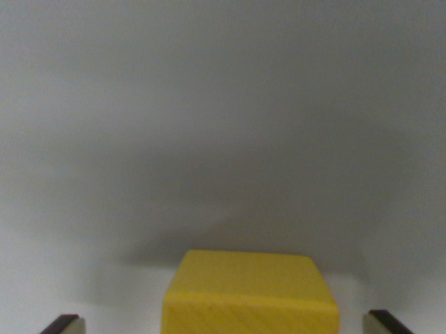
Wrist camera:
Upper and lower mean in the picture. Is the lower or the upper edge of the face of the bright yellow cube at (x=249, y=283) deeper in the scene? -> the upper edge
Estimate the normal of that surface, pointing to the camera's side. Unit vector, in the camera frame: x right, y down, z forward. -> x=0.05, y=-0.99, z=-0.10
